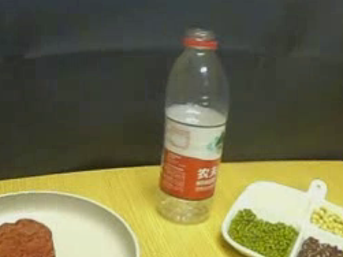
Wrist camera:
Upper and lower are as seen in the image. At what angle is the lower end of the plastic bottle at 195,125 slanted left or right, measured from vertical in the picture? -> Left by 6 degrees
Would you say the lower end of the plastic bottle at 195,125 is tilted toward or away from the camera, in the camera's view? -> Away
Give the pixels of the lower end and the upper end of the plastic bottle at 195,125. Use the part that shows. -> 180,222 and 202,29
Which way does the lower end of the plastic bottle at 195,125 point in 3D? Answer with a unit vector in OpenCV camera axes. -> [-0.11, 0.97, 0.21]
